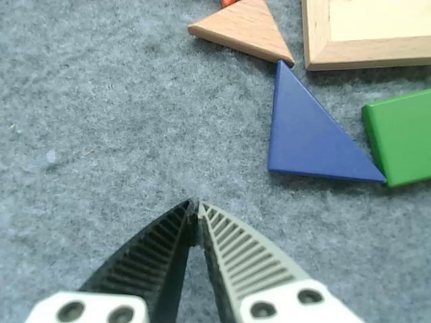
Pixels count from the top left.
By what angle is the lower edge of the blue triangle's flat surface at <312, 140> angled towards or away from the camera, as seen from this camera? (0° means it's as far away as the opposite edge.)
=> towards by 9°
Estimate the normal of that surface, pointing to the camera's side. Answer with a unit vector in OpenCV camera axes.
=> [-0.07, -0.09, -0.99]
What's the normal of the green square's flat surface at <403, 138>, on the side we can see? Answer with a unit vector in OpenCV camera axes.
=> [-0.12, -0.07, -0.99]
